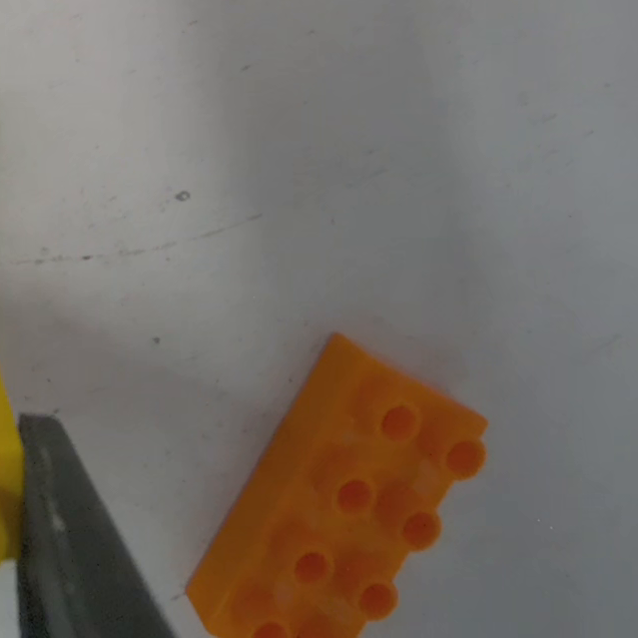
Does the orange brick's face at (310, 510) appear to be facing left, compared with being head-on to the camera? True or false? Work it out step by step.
Normal (right, down, forward): (0.54, 0.37, -0.75)
Result: False
